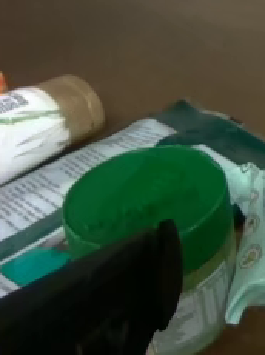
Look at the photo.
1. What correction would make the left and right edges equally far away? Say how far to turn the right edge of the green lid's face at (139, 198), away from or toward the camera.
Turn it away from the camera by 8°.
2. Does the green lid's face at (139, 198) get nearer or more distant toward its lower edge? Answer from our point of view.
Nearer.
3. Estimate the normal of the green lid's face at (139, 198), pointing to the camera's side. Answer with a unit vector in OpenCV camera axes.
x=-0.10, y=-0.74, z=-0.67
